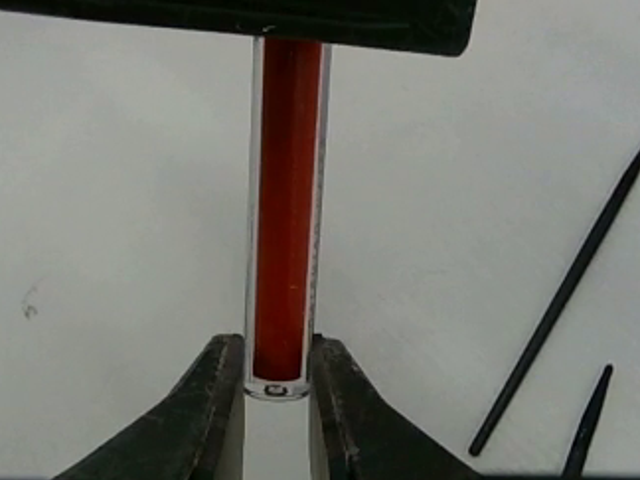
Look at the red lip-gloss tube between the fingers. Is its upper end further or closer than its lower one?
closer
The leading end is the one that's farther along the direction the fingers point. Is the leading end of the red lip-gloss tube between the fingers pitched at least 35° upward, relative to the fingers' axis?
yes
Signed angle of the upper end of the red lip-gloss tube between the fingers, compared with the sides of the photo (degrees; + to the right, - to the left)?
4
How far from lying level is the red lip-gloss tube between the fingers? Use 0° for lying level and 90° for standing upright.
40°
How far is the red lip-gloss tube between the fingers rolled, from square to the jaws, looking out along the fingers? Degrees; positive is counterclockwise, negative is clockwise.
-6
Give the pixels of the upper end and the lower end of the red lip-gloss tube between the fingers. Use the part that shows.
(298, 41) and (273, 400)
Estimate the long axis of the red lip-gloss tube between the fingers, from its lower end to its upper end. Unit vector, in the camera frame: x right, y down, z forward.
(0.08, -0.98, -0.18)
